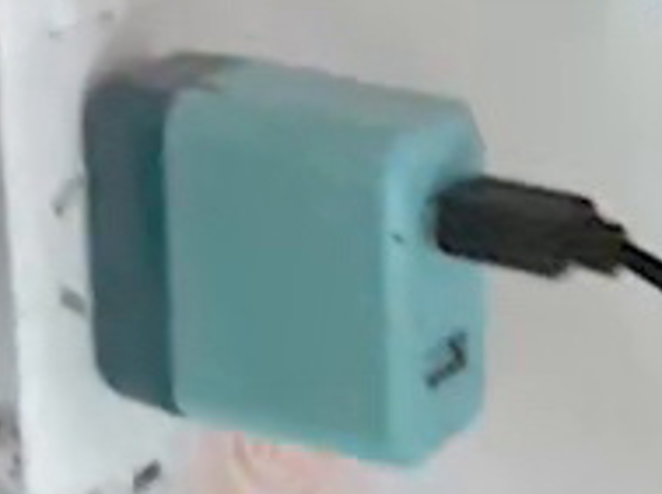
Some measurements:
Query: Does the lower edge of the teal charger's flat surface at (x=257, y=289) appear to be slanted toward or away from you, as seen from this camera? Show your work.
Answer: Normal (right, down, forward): (-0.46, 0.27, -0.84)
Result: Away
